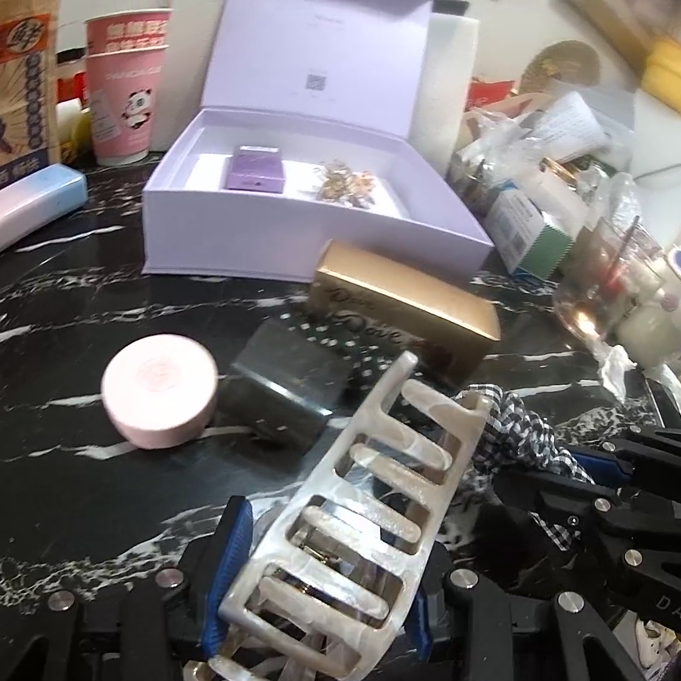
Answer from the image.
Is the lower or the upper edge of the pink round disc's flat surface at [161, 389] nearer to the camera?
lower
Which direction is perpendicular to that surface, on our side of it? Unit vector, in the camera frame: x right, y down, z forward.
x=0.28, y=-0.65, z=-0.71
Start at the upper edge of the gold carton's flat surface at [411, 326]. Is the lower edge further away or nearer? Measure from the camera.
further away
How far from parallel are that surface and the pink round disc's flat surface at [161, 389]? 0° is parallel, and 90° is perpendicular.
87°
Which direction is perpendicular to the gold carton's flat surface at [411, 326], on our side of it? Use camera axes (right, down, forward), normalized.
x=-0.18, y=0.64, z=-0.74
